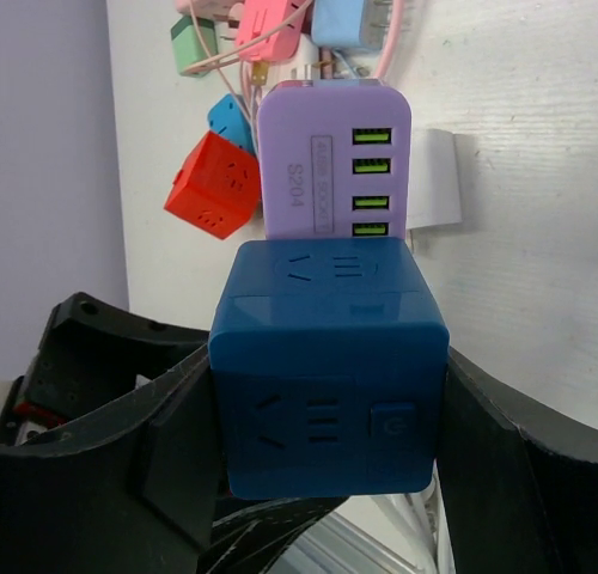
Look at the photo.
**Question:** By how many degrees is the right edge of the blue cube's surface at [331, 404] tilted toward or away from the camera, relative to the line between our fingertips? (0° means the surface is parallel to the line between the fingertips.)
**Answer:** away by 2 degrees

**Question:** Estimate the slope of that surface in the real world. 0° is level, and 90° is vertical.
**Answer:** 48 degrees

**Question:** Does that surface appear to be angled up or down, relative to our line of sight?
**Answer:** down

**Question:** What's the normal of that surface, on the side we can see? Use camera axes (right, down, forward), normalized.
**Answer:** x=-0.04, y=0.39, z=-0.92

